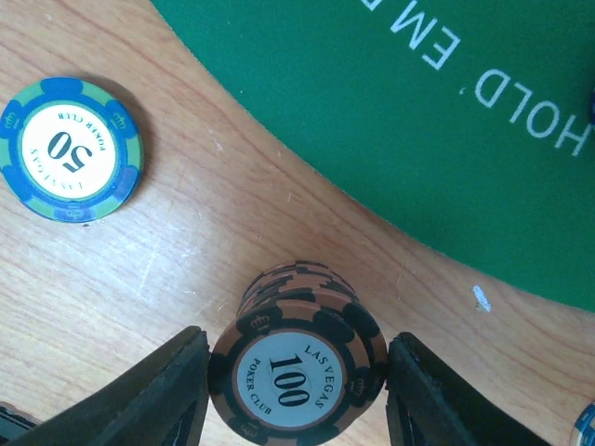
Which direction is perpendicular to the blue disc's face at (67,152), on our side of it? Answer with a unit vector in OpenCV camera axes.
(0.02, 0.17, -0.99)
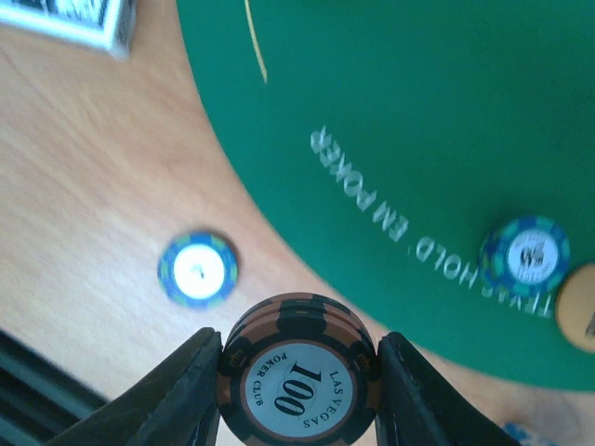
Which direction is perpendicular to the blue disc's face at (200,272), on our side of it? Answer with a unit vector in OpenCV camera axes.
(0.04, 0.05, -1.00)
